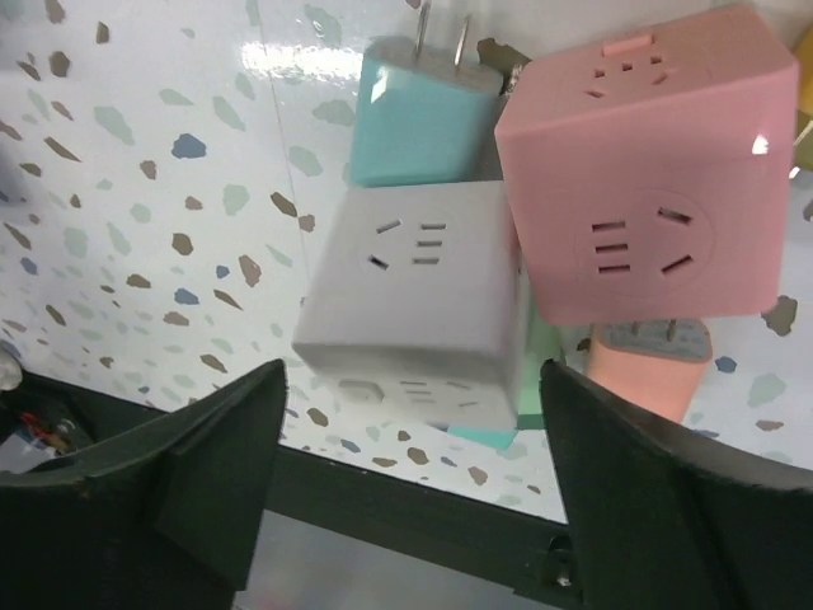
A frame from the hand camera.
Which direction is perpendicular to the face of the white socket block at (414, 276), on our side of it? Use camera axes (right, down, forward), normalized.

(-0.30, -0.58, -0.76)

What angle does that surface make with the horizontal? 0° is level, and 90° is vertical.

74 degrees

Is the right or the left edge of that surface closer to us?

The right edge

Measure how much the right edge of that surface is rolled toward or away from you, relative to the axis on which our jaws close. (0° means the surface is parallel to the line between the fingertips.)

Toward me by 16 degrees

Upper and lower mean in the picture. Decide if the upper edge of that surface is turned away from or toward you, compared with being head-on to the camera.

Away from me

